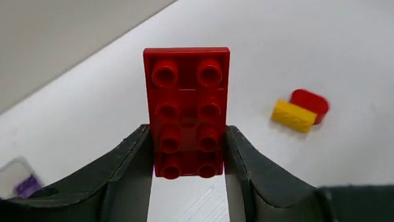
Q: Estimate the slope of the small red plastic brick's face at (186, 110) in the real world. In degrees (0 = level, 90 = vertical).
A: 61°
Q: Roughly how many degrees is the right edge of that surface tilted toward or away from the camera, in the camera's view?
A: 3° toward
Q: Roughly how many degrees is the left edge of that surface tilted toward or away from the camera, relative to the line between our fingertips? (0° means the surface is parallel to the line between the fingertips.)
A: 0°
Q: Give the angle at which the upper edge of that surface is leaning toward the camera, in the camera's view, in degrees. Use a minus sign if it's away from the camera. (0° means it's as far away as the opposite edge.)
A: 28
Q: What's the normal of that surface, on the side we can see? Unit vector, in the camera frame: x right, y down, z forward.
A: x=-0.02, y=0.48, z=-0.88
